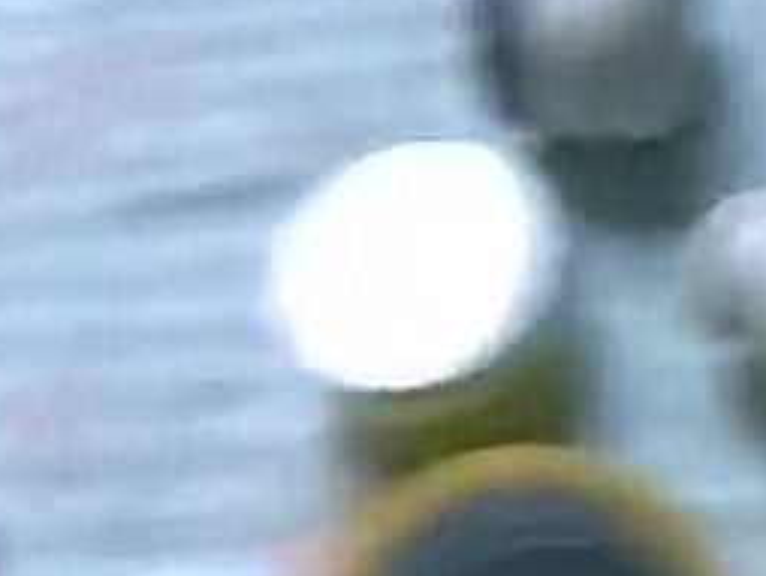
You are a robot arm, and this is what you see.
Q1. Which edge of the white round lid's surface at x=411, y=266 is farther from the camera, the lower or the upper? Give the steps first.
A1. Normal (right, down, forward): x=-0.34, y=-0.48, z=-0.81
Result: the upper edge

